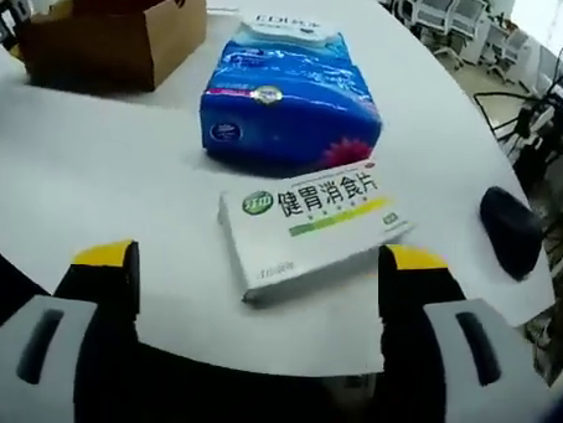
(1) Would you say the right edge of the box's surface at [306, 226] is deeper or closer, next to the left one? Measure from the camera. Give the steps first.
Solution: Normal (right, down, forward): x=0.13, y=-0.49, z=-0.86
Result: Deeper
